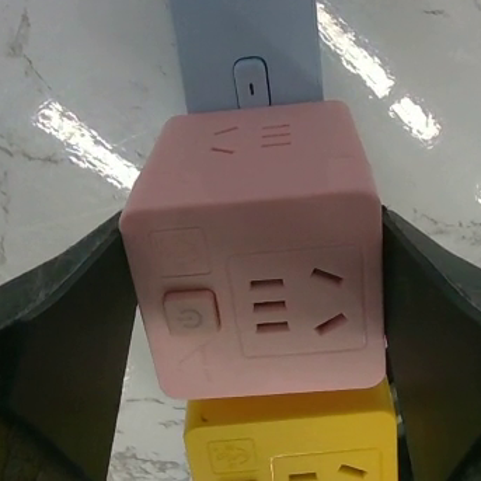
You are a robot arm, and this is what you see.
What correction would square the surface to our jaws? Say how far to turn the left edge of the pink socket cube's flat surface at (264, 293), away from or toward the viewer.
turn it 1 degree toward the viewer

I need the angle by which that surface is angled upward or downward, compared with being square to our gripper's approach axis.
30 degrees upward

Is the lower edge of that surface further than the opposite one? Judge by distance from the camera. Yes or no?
yes

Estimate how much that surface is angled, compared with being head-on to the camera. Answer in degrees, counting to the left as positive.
1

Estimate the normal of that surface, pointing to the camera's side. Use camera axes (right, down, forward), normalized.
x=-0.05, y=0.50, z=-0.87

